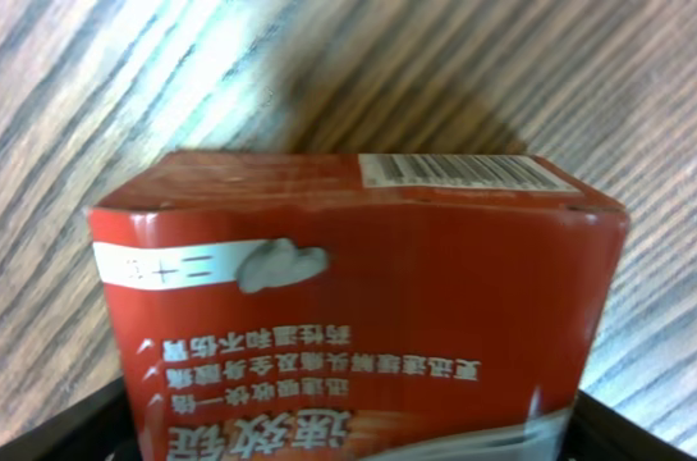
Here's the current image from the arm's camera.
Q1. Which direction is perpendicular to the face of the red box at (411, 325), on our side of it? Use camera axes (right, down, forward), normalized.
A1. [0.01, 0.36, -0.93]

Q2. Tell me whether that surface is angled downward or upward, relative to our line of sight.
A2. Down

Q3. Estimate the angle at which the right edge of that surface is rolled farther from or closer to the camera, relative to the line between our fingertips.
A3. Closer by 1°

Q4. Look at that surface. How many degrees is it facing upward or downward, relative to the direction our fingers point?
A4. Up by 4°

